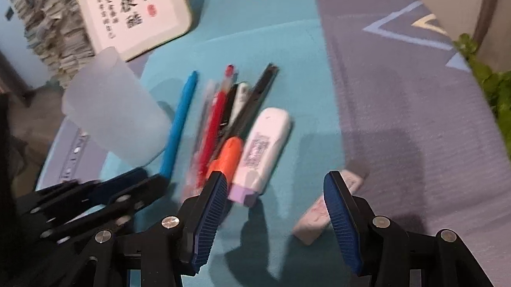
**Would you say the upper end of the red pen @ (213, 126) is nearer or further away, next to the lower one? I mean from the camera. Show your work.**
Ends: upper (231, 65); lower (197, 187)
Axis, lower to upper (right, down, forward): x=0.13, y=-0.86, z=0.49
Result: further away

